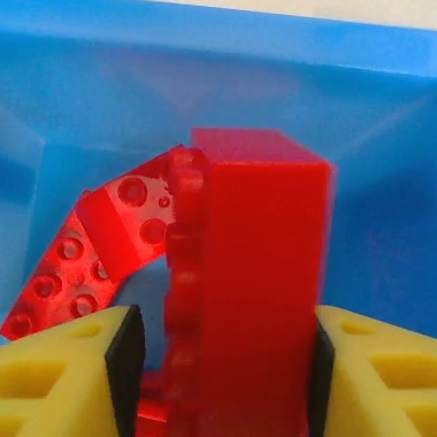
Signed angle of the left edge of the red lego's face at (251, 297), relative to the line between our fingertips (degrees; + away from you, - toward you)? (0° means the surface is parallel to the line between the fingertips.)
-4
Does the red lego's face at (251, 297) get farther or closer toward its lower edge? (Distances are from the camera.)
Farther
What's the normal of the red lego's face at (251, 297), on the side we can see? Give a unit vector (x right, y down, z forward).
(0.06, 0.27, -0.96)
